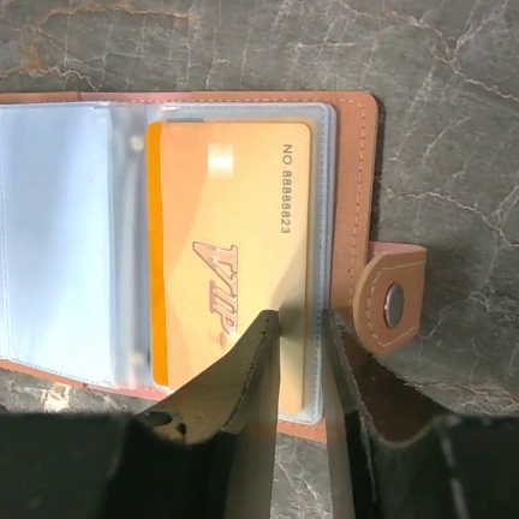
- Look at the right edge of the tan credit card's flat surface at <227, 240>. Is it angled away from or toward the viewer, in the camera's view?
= Toward.
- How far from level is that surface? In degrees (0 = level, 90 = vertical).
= 2 degrees.
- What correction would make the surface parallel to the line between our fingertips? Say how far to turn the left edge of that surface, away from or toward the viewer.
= Turn it 20 degrees toward the viewer.
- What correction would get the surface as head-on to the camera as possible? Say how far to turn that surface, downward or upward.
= Turn it 6 degrees up.
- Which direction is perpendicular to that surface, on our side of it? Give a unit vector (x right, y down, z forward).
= [-0.42, 0.13, -0.90]
